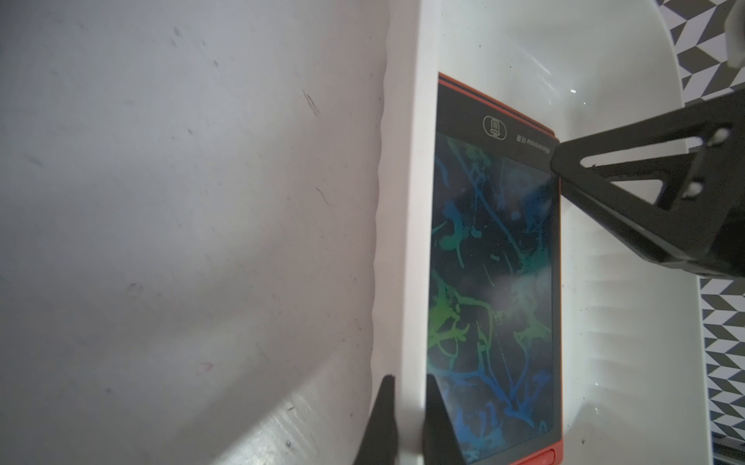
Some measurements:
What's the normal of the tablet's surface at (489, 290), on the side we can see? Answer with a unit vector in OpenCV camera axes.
x=0.35, y=-0.06, z=-0.93

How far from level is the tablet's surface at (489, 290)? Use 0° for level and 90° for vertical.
12°

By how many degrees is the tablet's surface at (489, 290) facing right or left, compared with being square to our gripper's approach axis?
27° right

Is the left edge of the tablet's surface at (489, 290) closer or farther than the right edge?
Closer

